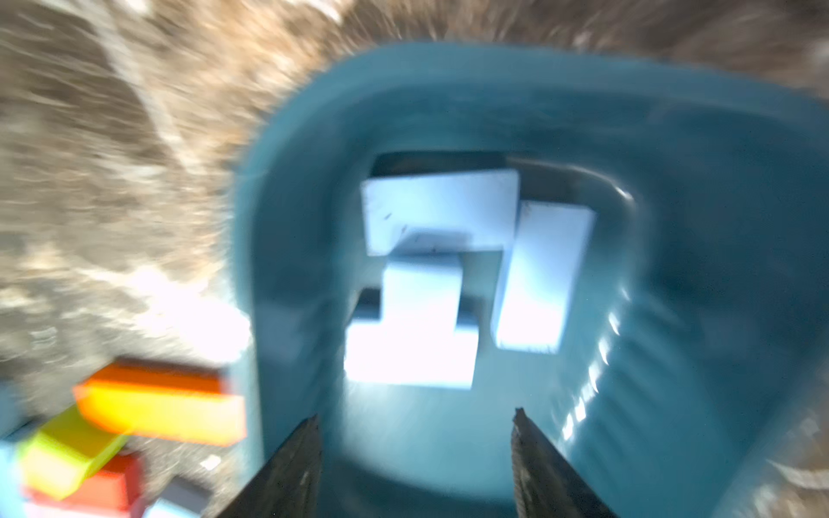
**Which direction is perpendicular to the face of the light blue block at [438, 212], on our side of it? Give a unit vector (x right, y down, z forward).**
(-0.01, 0.31, -0.95)

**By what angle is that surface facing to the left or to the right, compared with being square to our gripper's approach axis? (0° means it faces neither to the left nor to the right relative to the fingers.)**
Left by 1°.

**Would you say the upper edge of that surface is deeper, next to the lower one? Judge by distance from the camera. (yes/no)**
No.

